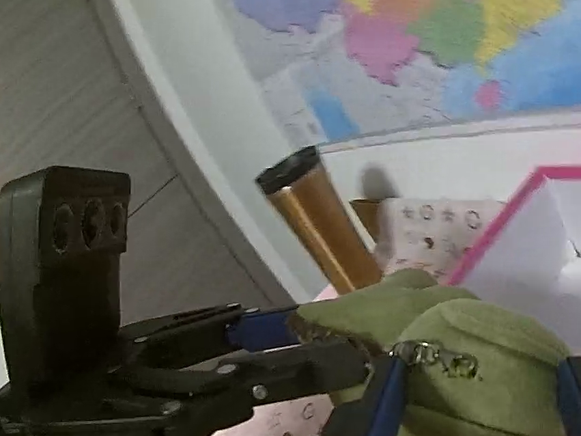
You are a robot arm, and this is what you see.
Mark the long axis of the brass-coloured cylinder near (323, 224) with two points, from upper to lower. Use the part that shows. (286, 156) and (363, 291)
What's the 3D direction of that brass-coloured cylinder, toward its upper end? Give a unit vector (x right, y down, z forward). (-0.49, -0.80, -0.35)
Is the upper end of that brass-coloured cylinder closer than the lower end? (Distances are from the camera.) yes
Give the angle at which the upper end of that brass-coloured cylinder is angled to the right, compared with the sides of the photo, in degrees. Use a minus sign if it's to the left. -30
